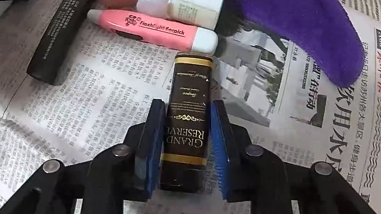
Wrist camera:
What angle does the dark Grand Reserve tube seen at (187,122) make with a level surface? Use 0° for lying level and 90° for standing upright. 3 degrees
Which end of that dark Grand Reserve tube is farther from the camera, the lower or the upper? Upper
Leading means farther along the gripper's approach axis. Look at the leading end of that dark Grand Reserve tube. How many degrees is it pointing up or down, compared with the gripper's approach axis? Up by 46 degrees
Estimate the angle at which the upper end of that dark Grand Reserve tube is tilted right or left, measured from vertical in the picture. Right by 4 degrees
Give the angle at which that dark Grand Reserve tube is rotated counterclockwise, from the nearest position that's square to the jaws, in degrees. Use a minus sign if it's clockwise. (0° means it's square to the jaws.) -6
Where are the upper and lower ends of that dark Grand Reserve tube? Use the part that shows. (192,53) and (182,192)
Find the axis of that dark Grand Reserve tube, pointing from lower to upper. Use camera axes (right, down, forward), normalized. x=0.07, y=-0.96, z=0.26
